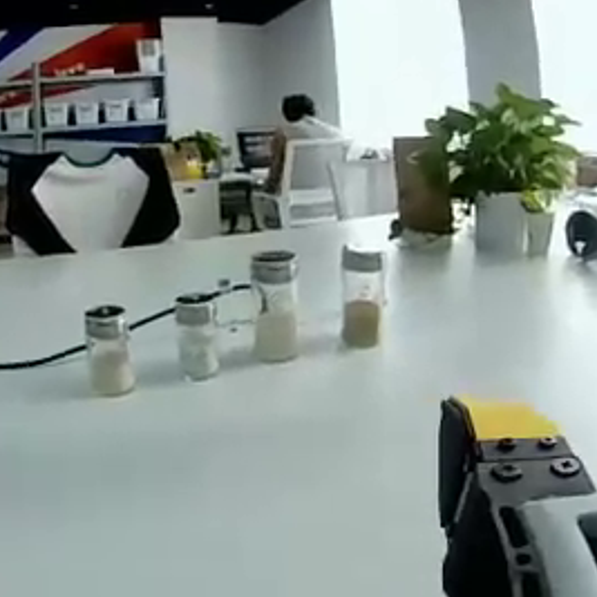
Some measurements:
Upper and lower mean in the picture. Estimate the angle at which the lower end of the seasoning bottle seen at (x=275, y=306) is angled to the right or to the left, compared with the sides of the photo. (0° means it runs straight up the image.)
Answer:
2 deg right
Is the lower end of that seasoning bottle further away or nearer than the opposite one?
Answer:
Further away
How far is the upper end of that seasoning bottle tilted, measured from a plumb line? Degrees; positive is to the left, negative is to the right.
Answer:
2
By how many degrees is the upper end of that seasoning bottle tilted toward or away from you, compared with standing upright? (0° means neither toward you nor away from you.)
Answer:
1 deg toward
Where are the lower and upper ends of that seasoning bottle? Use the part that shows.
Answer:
(x=277, y=361) and (x=273, y=251)
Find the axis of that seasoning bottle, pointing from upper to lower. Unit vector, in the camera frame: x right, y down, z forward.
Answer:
x=0.04, y=0.94, z=0.35
